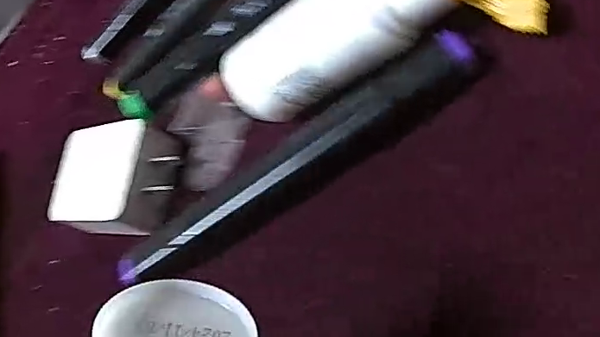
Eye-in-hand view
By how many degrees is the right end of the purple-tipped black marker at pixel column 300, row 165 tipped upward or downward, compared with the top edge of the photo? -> Upward by 34°.
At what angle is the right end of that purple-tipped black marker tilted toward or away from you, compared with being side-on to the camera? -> Toward me by 19°.
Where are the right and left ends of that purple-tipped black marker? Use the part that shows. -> column 473, row 47 and column 124, row 285
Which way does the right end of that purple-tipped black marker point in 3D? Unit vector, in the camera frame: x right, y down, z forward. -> [0.79, -0.54, -0.29]
